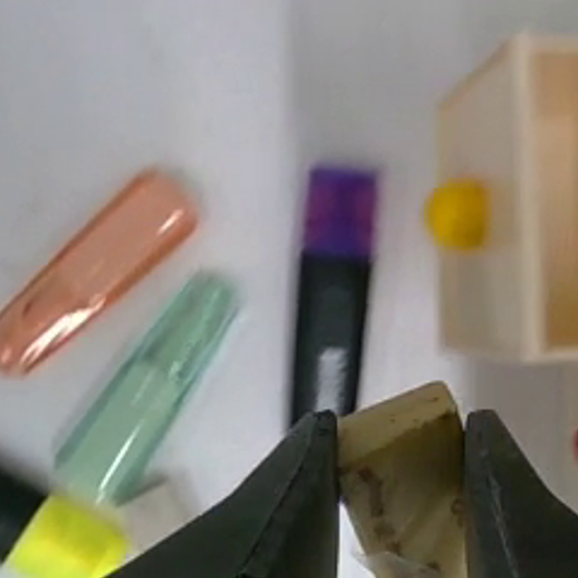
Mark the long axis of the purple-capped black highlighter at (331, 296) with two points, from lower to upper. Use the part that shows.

(318, 424) and (344, 167)

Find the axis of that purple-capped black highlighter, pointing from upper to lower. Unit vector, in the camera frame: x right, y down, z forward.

x=-0.10, y=0.99, z=-0.01

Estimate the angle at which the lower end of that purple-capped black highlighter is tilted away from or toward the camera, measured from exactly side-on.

0 degrees

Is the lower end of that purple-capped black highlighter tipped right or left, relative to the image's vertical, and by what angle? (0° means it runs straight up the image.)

left by 6 degrees

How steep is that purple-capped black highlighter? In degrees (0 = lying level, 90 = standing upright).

3 degrees

